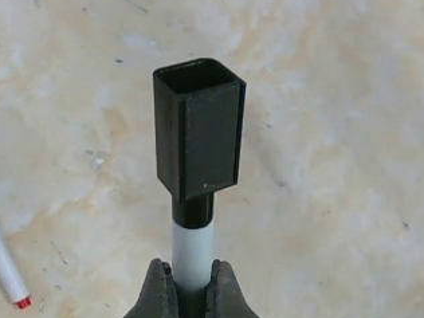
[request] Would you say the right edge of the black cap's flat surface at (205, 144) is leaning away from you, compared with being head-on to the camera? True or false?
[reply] true
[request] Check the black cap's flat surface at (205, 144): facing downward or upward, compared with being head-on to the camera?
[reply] downward
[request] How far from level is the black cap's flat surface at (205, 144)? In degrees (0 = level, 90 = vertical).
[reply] 42°
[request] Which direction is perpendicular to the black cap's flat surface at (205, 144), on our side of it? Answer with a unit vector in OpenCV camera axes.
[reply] (0.45, 0.56, -0.70)
